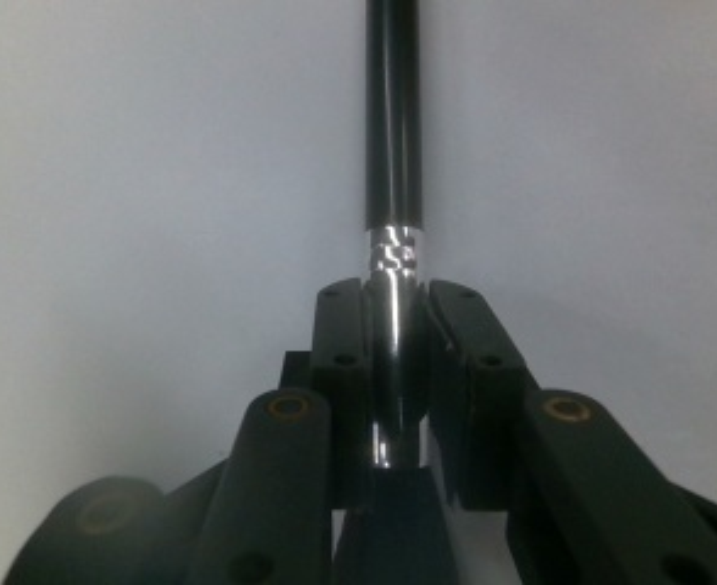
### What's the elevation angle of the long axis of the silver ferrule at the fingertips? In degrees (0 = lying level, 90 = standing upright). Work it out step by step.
Ends: upper (393,227); lower (401,467)
Axis, lower to upper (right, down, forward): x=-0.03, y=-1.00, z=0.04
Up: x=-0.17, y=-0.14, z=-0.98
Result: 6 degrees

